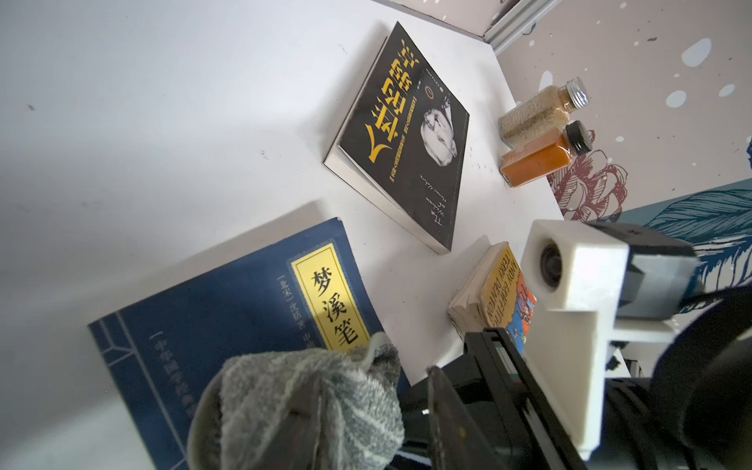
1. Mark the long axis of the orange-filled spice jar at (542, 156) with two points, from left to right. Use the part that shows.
(502, 175) and (588, 134)
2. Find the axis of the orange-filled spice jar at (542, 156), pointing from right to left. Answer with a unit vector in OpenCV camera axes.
x=-0.61, y=0.27, z=0.75
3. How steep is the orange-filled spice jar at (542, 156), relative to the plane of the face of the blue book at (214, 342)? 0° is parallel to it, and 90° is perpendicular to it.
84 degrees.
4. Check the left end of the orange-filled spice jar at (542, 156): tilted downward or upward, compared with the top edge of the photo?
Down.
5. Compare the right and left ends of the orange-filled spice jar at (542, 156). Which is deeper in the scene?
Left.
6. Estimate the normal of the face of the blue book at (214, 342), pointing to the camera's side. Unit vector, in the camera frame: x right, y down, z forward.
x=0.53, y=-0.23, z=-0.81
